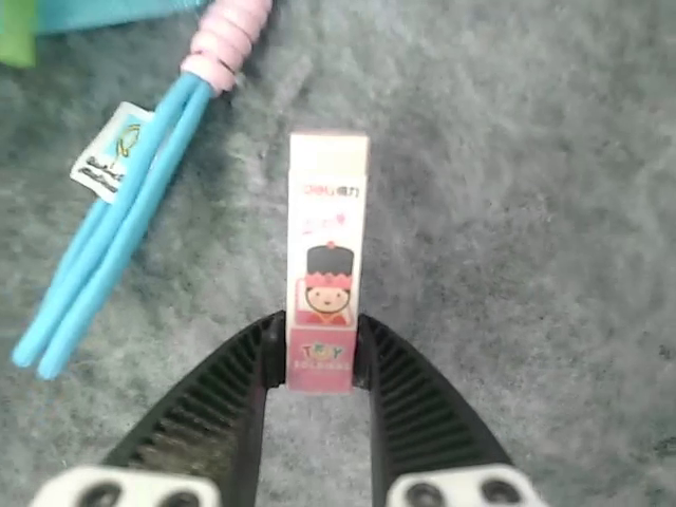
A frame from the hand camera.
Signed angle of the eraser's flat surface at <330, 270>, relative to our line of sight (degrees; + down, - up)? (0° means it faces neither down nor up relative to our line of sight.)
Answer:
20
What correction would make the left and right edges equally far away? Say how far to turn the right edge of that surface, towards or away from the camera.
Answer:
Turn it 2° away from the camera.
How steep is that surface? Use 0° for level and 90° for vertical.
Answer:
11°.
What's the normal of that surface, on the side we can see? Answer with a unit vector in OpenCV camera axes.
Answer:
x=-0.02, y=0.31, z=-0.95
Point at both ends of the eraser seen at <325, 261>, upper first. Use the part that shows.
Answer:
<328, 131> and <321, 393>
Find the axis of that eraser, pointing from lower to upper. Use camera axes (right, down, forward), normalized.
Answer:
x=0.04, y=-0.95, z=-0.31
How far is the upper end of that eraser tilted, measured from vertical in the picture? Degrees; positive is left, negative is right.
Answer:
-2
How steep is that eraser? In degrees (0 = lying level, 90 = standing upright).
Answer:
11°.
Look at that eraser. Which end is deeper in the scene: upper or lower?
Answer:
The lower end.
